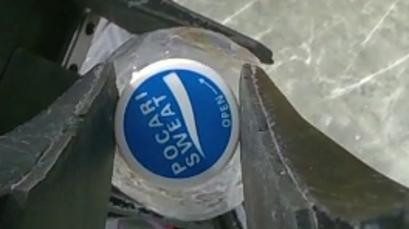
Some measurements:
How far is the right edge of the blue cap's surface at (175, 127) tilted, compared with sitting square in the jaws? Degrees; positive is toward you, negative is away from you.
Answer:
-5
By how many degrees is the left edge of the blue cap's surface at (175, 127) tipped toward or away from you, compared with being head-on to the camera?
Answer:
toward me by 2 degrees
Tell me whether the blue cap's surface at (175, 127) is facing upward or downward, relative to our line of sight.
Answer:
downward
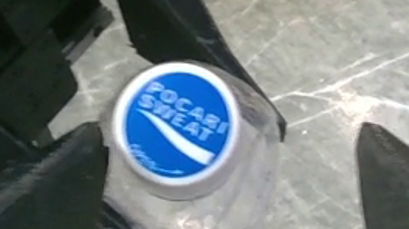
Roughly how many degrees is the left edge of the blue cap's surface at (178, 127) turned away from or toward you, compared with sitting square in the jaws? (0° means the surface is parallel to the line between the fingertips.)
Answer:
toward me by 2 degrees
